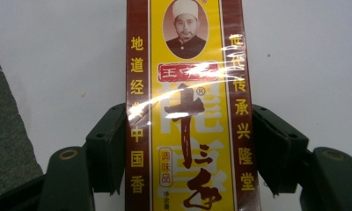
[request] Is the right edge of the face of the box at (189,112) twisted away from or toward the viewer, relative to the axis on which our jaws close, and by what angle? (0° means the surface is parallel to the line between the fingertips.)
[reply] 1 degree toward
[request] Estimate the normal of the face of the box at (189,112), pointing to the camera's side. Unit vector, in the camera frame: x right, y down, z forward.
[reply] [0.02, -0.15, -0.99]
